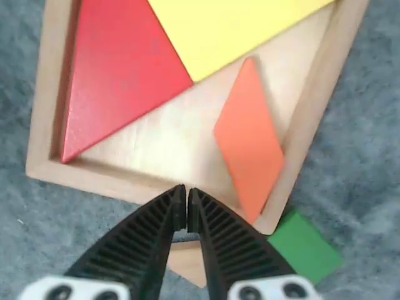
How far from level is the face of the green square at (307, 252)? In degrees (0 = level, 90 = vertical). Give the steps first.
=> Normal (right, down, forward): [-0.04, 0.23, -0.97]
Up: [0.01, 0.26, -0.97]
Result: 3 degrees.
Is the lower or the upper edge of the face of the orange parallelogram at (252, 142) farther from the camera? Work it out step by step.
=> Normal (right, down, forward): [-0.10, 0.21, -0.97]
Result: The lower edge.
